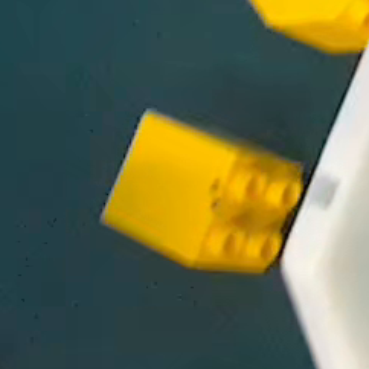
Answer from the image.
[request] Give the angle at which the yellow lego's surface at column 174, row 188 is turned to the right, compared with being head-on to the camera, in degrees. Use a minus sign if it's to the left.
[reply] -40
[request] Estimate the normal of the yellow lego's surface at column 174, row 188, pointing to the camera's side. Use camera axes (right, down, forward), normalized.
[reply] (-0.63, -0.19, -0.76)
